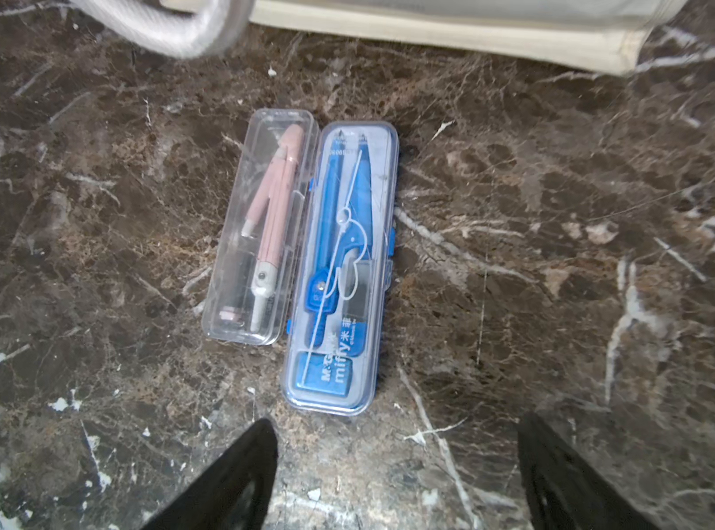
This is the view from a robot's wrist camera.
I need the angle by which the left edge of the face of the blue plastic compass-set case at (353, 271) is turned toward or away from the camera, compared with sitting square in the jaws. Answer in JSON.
{"direction": "away", "degrees": 10}
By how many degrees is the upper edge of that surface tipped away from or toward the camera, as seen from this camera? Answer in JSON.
{"direction": "away", "degrees": 12}
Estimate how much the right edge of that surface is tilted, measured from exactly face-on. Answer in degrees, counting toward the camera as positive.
18
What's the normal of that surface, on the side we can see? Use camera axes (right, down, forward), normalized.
[-0.29, -0.22, -0.93]
